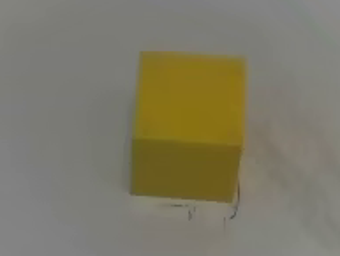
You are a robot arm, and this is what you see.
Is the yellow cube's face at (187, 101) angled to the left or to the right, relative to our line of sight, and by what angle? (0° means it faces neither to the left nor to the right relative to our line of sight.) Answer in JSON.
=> {"direction": "right", "degrees": 1}
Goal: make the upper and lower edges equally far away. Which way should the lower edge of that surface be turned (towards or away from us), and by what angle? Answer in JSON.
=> {"turn": "away", "degrees": 34}
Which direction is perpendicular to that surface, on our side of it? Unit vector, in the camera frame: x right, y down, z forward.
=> [0.00, -0.54, -0.84]
